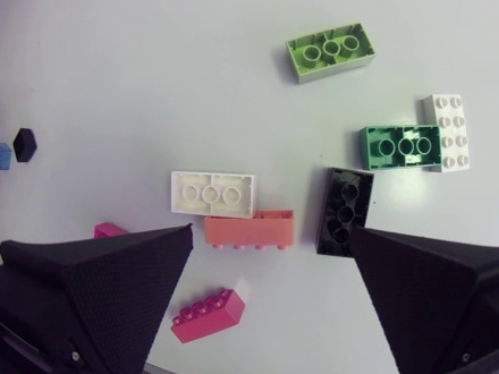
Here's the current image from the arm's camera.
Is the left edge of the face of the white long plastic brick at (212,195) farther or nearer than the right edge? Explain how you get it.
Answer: Normal (right, down, forward): x=-0.17, y=0.03, z=-0.98
Result: Farther.
